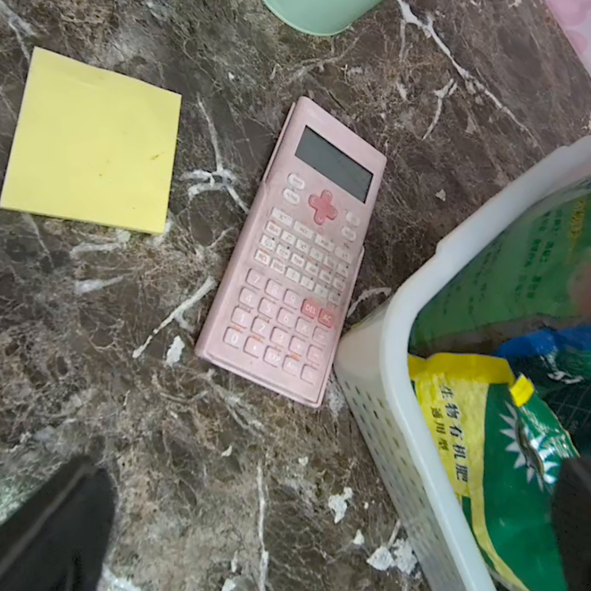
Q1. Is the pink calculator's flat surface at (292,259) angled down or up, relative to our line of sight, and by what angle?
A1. 7° up

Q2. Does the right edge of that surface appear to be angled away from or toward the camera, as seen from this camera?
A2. Away from the camera

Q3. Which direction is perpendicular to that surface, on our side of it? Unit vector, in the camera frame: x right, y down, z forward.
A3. [0.51, -0.05, -0.86]

